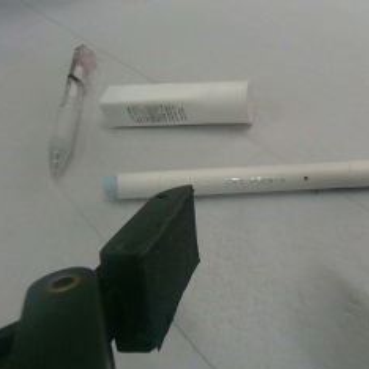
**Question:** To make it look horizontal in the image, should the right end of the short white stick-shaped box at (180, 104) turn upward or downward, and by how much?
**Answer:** Turn it 2 degrees downward.

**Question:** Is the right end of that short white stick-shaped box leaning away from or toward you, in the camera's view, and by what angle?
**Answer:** 22 degrees toward me.

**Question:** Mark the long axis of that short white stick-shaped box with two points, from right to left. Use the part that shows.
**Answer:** (252, 101) and (100, 108)

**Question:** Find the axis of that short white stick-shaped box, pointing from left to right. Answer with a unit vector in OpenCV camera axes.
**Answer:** x=0.93, y=-0.01, z=-0.37

